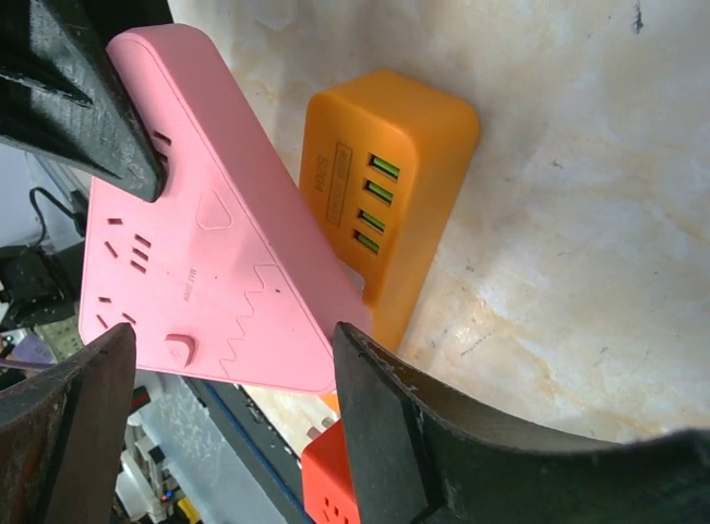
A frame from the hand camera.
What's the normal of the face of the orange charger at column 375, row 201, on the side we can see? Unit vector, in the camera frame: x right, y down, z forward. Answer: [-0.66, 0.43, -0.62]
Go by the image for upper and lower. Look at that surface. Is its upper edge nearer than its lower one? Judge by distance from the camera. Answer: Yes
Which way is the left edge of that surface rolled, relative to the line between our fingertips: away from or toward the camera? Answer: Away
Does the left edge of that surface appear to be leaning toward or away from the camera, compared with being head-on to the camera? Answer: Away
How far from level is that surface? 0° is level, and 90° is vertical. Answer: 1°
